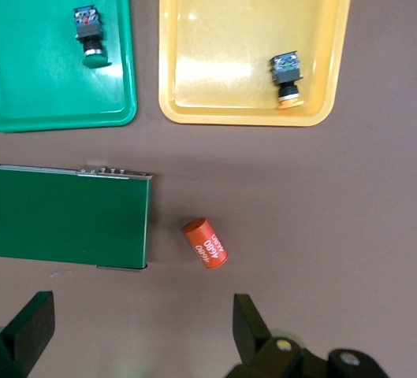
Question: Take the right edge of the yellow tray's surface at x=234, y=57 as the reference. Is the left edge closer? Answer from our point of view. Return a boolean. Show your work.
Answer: Normal (right, down, forward): (0.08, 0.27, -0.96)
Result: True

